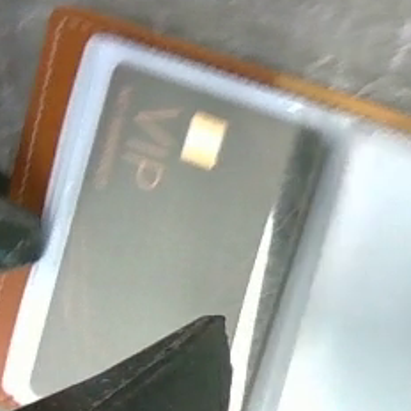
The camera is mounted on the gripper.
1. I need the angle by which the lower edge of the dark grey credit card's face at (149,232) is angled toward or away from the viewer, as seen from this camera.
away from the viewer by 4°
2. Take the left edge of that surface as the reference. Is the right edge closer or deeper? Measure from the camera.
closer
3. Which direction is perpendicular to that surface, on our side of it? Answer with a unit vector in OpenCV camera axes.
(-0.39, 0.02, -0.92)
